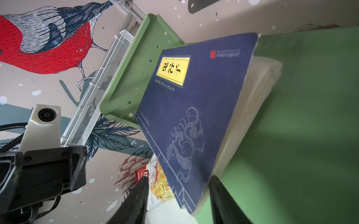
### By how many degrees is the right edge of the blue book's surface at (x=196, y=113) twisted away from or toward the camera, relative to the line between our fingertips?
55 deg toward the camera

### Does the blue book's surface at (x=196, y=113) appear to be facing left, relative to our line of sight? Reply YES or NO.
YES

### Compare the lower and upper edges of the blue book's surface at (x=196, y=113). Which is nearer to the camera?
The lower edge

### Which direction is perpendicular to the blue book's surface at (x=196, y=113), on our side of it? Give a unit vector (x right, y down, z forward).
(-0.82, -0.17, -0.55)

